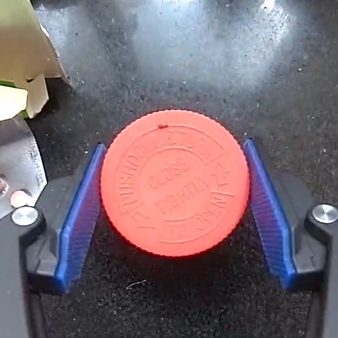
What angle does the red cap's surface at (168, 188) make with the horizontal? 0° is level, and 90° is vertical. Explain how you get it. Normal (right, down, forward): [-0.04, -0.09, -0.99]
Up: [-0.05, -0.10, -0.99]
Result: 1 degree.
